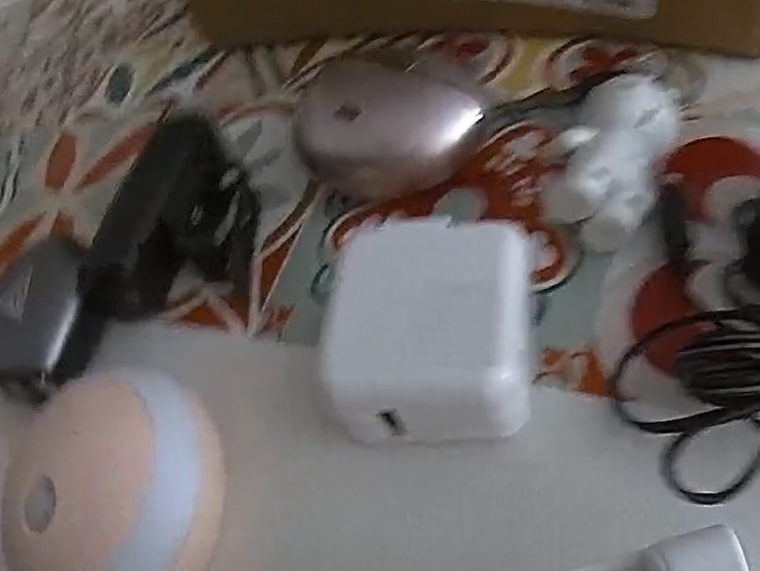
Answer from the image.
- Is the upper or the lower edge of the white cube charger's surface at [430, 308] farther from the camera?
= upper
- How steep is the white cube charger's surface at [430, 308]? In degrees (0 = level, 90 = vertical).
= 4°
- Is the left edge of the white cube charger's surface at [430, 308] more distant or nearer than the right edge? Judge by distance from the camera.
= more distant
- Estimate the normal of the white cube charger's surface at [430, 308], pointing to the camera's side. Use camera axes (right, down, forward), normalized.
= [-0.27, -0.53, -0.80]
